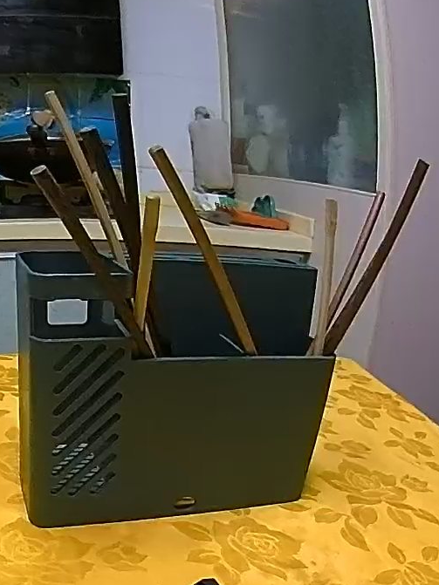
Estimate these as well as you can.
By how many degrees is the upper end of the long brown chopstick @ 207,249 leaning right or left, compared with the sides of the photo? 25° left
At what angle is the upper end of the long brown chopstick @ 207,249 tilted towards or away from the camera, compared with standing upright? 32° towards
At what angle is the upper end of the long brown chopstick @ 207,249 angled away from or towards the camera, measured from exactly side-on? 38° towards
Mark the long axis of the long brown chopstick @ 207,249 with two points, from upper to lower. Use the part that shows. 153,146 and 252,355
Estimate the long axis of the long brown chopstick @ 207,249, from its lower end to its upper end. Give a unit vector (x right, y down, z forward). x=-0.30, y=-0.70, z=-0.65
